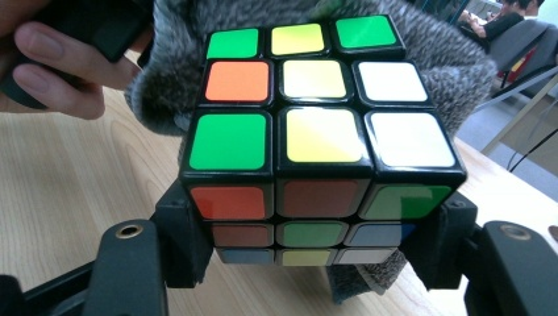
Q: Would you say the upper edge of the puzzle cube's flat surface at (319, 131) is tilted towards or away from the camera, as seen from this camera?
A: Away
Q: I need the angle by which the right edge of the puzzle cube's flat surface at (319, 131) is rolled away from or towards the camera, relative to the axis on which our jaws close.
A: 0°
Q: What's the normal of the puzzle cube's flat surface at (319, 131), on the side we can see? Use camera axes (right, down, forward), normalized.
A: (0.00, -0.52, -0.85)
